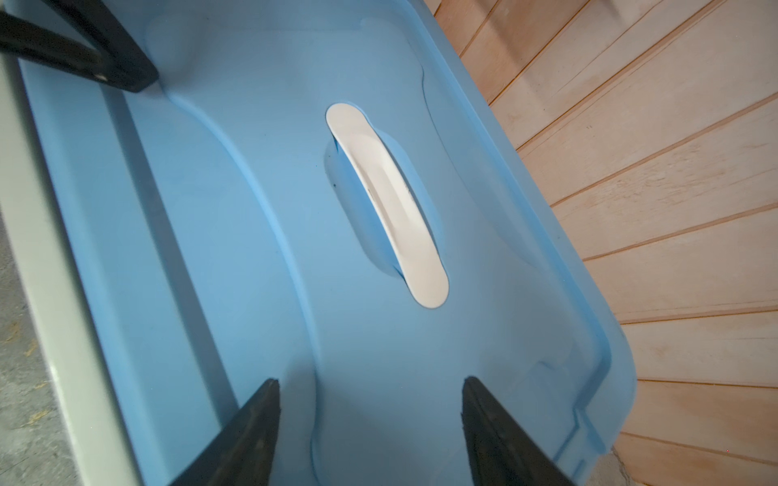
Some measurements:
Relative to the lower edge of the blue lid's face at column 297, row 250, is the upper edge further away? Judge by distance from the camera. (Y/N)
Y

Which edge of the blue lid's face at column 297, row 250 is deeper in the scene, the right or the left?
the right edge

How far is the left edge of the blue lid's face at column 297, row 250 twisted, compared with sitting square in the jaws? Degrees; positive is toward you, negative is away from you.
25

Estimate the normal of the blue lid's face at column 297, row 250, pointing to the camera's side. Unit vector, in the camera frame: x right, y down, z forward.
[0.48, -0.32, -0.81]

